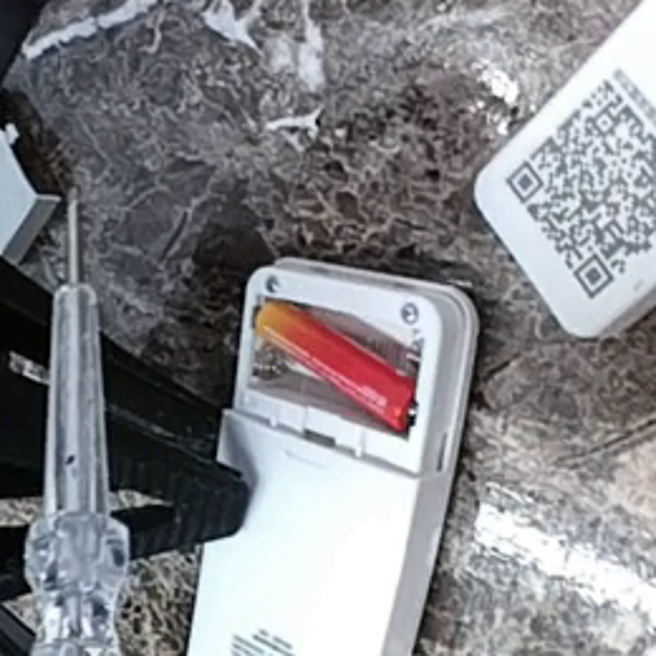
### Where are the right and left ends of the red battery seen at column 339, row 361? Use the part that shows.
column 416, row 416 and column 260, row 308

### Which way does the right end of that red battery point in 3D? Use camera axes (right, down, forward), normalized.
[0.73, 0.48, -0.50]

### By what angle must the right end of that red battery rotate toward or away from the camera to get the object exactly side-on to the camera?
Turn it 28 degrees away from the camera.

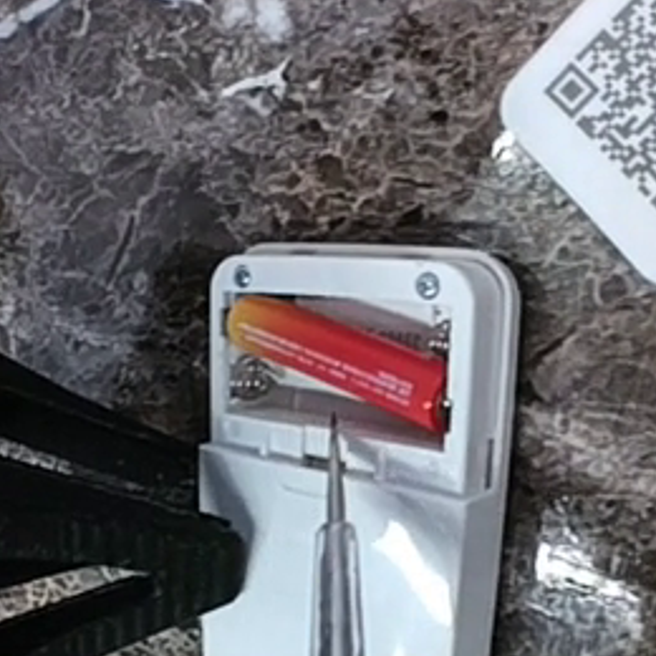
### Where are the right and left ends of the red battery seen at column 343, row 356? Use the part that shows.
column 455, row 403 and column 230, row 312

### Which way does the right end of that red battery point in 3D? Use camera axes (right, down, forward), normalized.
[0.80, 0.31, -0.52]

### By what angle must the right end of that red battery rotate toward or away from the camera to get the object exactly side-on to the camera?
Turn it 30 degrees away from the camera.

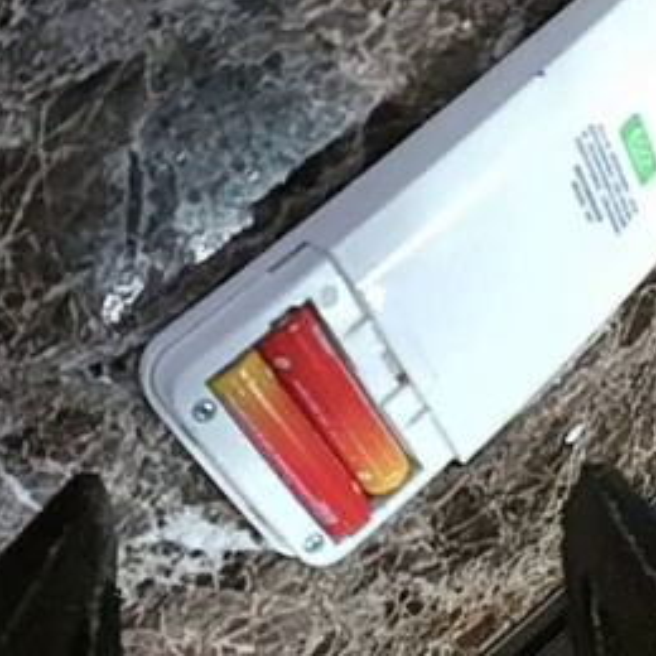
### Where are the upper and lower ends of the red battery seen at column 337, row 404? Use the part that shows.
column 278, row 318 and column 398, row 488

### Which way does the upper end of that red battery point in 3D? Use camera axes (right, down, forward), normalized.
[-0.46, -0.72, -0.52]

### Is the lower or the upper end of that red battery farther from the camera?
Lower.

